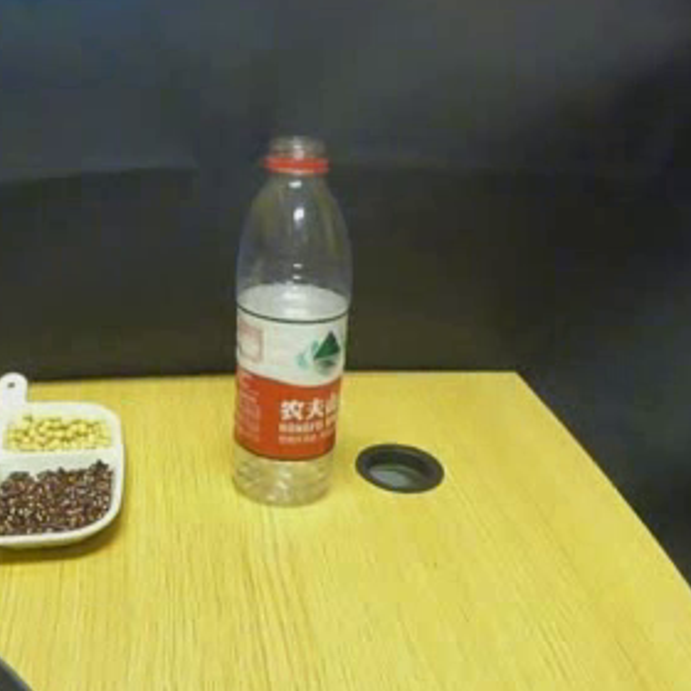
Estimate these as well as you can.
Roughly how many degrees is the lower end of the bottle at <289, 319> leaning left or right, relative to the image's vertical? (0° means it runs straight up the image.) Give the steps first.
Ends: lower <276, 503>; upper <291, 136>
Result: 2 deg left
